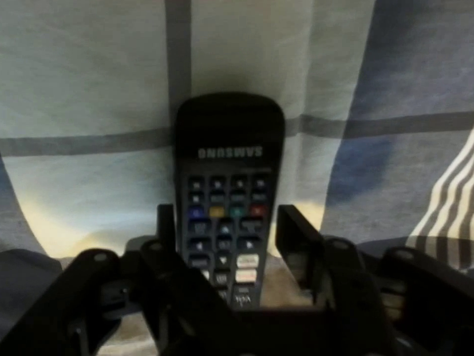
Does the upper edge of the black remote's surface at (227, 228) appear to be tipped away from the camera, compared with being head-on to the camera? no
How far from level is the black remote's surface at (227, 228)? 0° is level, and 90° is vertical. 6 deg
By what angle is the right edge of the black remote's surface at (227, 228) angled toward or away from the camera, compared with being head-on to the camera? 12 deg away from the camera
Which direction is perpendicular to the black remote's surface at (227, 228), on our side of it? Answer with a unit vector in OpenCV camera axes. x=0.19, y=0.50, z=-0.84
